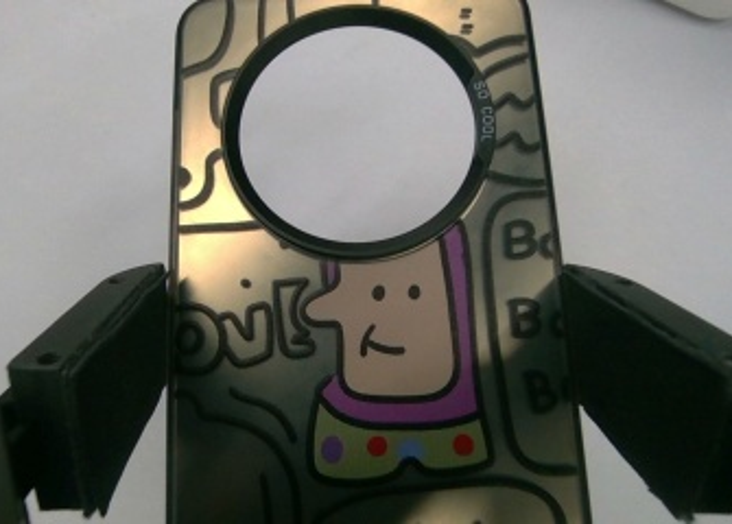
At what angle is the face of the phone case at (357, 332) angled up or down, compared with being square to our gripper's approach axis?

up by 26°

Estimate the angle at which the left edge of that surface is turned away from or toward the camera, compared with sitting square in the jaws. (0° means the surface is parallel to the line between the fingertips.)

away by 5°

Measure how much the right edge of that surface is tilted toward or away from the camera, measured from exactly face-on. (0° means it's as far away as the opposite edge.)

away by 1°

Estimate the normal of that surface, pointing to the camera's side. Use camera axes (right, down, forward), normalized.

x=0.03, y=-0.15, z=-0.99

